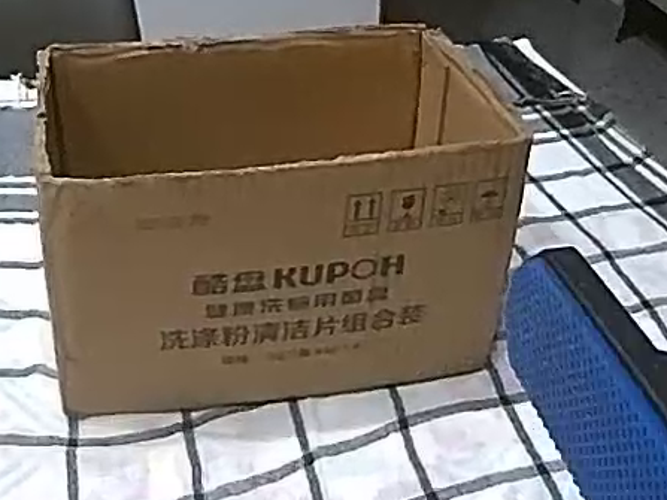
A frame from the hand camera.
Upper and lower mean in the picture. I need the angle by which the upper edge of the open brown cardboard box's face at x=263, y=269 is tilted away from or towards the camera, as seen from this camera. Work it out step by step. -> Normal (right, down, forward): (0.24, 0.60, -0.76)
Result: 39 degrees towards the camera
